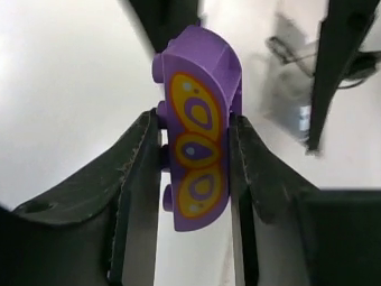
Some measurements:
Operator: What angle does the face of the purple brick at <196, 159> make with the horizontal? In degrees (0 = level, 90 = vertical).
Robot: 62°.
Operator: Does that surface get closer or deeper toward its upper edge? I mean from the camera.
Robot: Closer.
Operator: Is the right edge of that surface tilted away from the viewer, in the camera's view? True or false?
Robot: False.
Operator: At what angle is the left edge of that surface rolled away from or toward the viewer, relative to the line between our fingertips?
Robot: Away from the viewer by 7°.
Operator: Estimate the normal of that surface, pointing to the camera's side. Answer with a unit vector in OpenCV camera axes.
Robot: x=-0.17, y=0.38, z=-0.91
